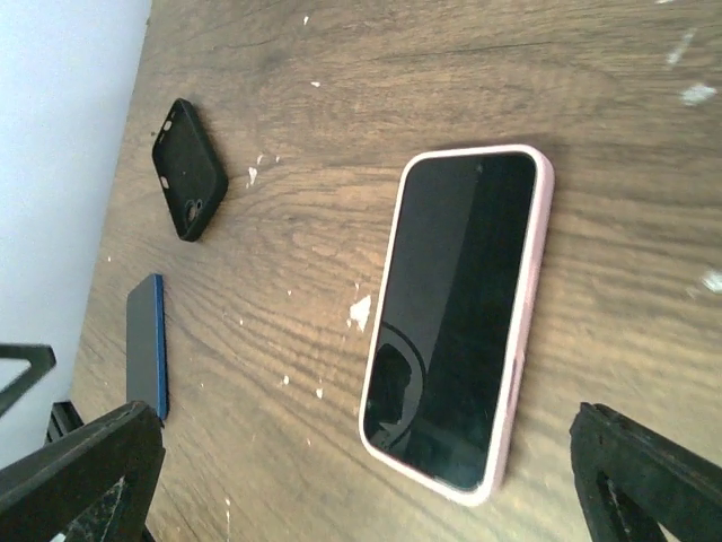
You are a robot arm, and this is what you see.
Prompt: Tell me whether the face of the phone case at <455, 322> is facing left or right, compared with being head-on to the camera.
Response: Left

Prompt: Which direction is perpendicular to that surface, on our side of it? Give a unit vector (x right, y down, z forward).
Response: (-0.69, -0.13, -0.71)

